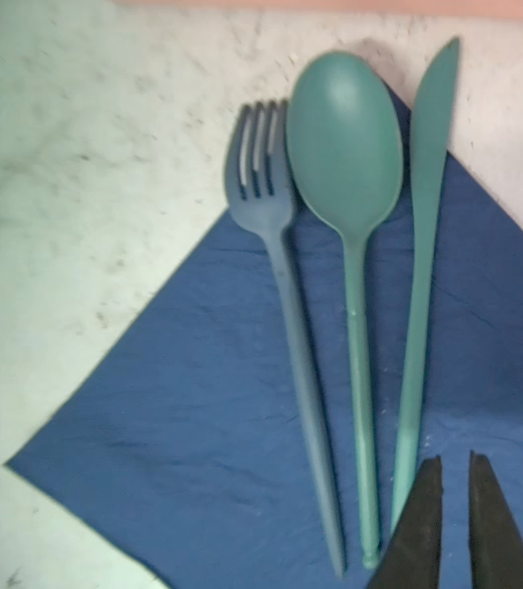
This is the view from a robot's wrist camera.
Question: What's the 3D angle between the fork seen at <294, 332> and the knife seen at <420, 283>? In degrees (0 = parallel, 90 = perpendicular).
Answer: 14 degrees

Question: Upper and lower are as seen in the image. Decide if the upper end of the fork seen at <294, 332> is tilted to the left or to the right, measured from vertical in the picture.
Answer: left

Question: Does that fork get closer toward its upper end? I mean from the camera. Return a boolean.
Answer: true

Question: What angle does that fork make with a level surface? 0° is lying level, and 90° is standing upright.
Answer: 5 degrees

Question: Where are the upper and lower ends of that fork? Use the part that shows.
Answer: <245, 99> and <344, 573>

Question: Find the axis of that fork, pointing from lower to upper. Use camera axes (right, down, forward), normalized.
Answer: x=-0.20, y=-0.97, z=-0.09

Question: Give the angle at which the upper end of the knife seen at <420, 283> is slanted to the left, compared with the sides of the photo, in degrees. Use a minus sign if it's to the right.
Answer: -4

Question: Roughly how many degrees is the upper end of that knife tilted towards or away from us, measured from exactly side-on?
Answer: towards by 6 degrees

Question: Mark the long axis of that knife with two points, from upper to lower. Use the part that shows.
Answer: <438, 35> and <402, 531>

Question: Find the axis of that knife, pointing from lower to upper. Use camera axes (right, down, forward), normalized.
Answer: x=0.03, y=-0.99, z=-0.13

